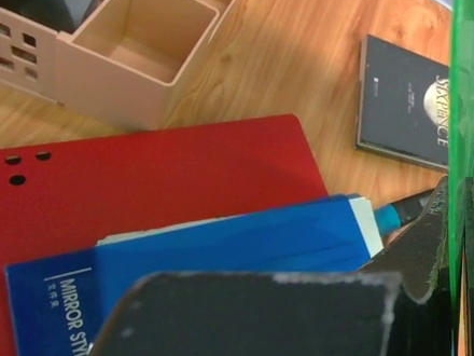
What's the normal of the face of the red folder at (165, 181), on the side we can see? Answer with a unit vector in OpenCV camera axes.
(0.24, -0.40, -0.88)

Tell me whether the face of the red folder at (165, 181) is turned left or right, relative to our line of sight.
right

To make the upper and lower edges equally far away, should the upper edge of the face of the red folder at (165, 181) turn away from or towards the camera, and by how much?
turn it 24° towards the camera

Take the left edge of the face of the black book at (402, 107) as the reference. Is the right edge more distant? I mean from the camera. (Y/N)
Y

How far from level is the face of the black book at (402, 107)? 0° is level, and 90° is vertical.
6°

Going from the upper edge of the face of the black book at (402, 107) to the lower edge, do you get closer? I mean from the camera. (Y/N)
Y

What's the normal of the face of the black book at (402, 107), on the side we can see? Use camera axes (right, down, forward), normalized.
(0.21, -0.34, -0.92)

